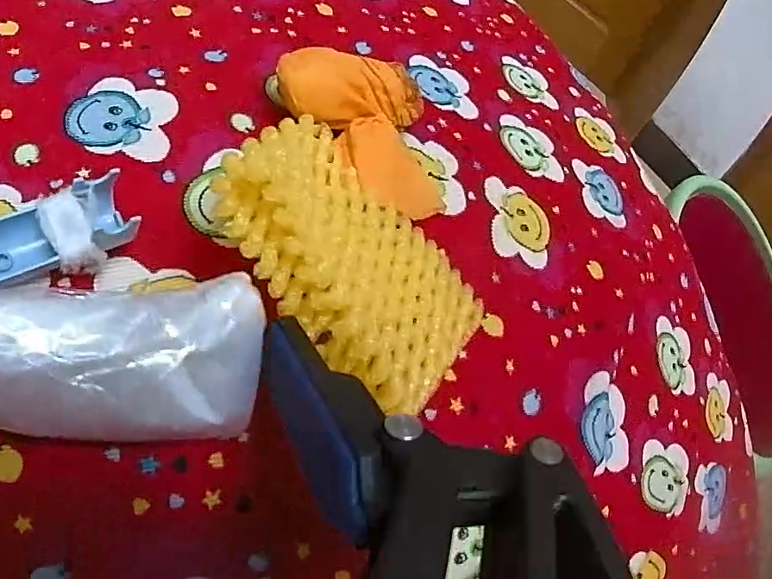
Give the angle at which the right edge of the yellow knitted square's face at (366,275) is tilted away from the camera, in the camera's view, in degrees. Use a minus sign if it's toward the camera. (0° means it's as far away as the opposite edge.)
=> 38
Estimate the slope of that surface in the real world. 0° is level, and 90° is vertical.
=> 12 degrees.
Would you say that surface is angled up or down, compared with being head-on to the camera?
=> Up.
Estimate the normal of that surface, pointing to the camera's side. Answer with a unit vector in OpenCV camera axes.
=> (0.61, -0.33, -0.72)
